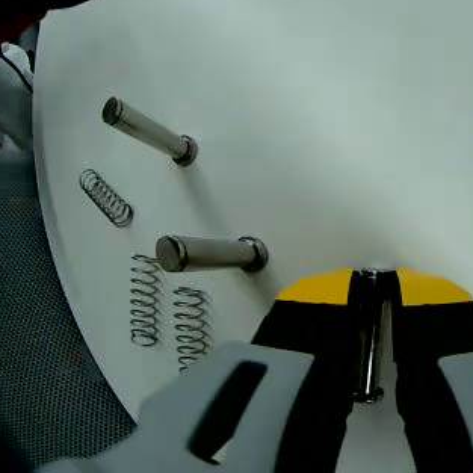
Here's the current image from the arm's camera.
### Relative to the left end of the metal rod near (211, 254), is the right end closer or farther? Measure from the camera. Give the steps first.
Ends: right (268, 254); left (156, 252)
Axis, left to right (right, down, forward): [0.51, 0.03, 0.86]
Result: Farther.

